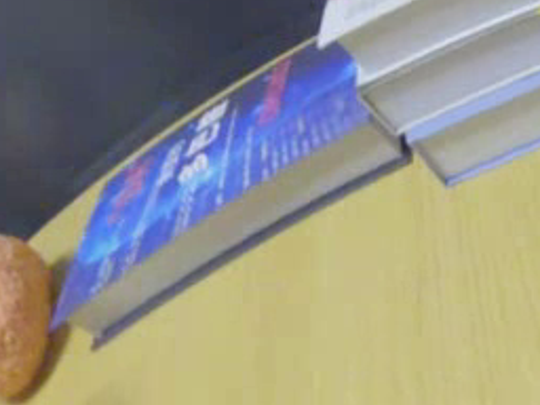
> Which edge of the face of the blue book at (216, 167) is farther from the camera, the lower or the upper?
Upper.
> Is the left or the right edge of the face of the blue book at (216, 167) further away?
Left.
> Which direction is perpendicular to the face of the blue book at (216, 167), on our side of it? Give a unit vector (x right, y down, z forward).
(-0.66, -0.61, -0.45)
